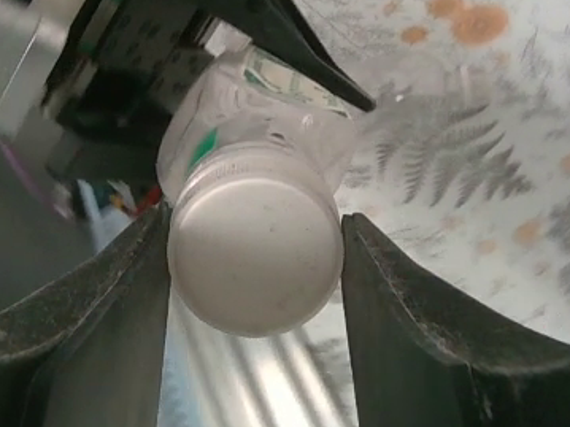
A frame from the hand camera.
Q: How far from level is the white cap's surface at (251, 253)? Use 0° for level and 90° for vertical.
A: 56 degrees.
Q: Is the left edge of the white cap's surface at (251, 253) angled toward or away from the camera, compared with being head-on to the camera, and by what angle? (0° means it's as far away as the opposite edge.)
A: 0 degrees.
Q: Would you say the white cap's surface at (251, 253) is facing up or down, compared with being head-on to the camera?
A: Down.
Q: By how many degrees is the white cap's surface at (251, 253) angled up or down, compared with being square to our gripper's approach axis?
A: Up by 36 degrees.
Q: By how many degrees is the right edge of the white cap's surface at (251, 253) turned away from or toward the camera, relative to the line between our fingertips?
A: Away by 2 degrees.
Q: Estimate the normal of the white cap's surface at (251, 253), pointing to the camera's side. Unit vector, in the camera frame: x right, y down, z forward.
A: [0.06, 0.35, -0.93]
